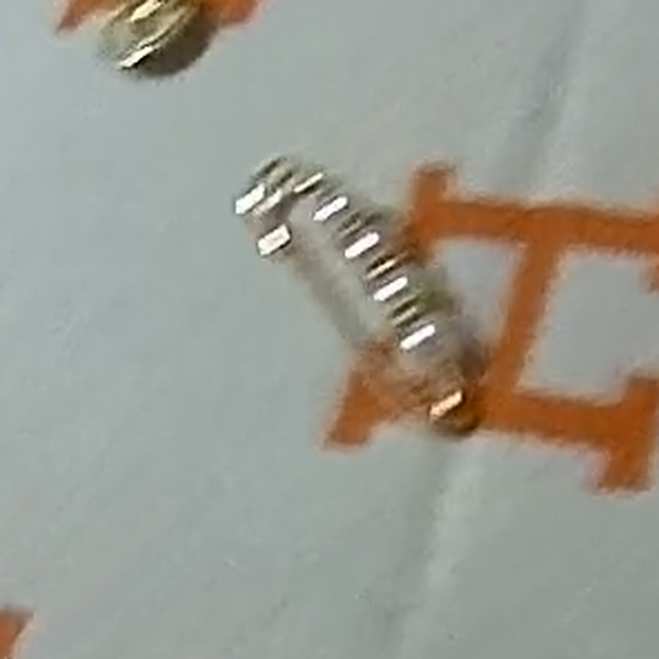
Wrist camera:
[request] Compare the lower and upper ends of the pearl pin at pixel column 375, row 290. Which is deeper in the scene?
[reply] Upper.
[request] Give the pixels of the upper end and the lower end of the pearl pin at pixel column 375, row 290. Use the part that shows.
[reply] column 265, row 164 and column 485, row 417
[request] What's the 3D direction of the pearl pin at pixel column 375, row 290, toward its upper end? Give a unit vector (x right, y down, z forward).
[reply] [-0.49, -0.61, 0.62]
